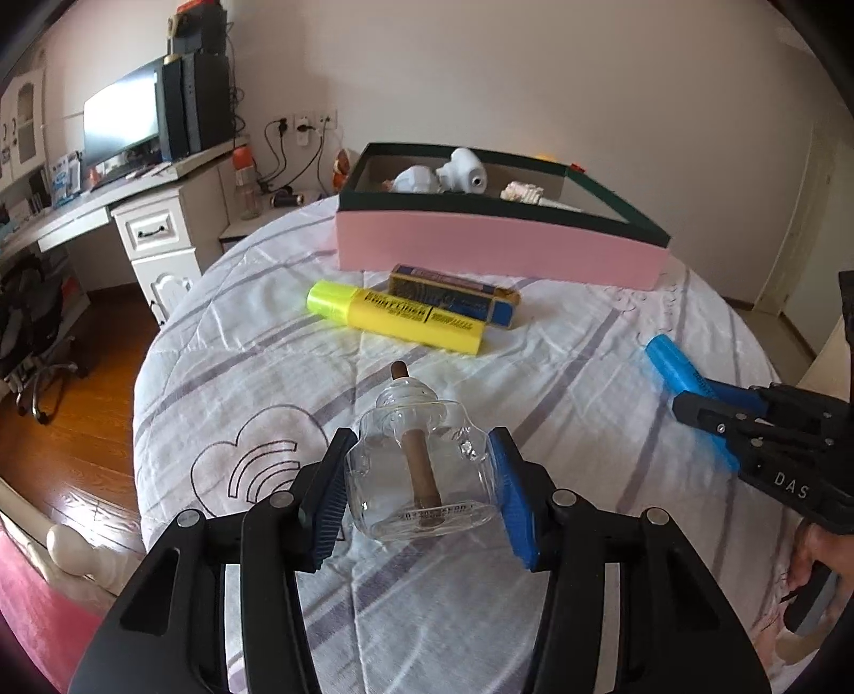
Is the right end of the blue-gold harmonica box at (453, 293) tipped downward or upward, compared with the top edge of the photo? Downward
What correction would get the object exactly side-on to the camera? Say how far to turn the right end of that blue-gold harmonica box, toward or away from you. Turn it 4° away from me
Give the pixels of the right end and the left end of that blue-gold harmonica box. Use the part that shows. (516, 311) and (388, 276)
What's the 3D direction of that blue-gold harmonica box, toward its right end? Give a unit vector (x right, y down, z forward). (0.96, 0.27, -0.10)
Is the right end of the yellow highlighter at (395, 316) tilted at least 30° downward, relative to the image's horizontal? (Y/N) N
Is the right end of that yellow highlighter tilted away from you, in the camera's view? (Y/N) N
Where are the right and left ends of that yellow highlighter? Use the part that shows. (482, 341) and (308, 294)
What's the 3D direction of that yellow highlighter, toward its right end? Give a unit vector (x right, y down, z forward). (0.96, 0.27, -0.11)
